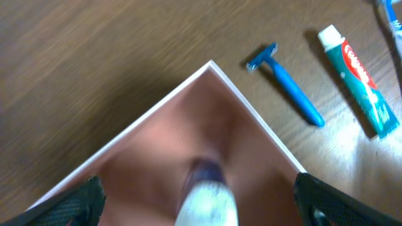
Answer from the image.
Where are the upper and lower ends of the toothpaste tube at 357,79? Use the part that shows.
324,29 and 393,134

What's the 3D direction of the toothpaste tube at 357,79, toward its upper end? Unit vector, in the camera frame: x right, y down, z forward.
(-0.56, -0.83, -0.02)

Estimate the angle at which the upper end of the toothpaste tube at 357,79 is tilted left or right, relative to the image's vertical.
left by 33 degrees

